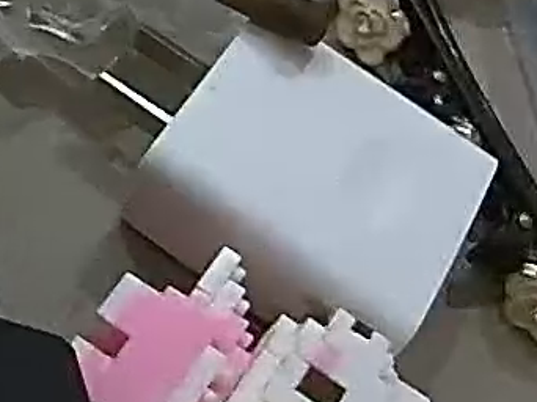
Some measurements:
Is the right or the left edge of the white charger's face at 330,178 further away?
the right edge
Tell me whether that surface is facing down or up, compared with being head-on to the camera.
up
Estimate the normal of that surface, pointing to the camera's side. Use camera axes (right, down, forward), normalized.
[0.30, -0.43, -0.85]
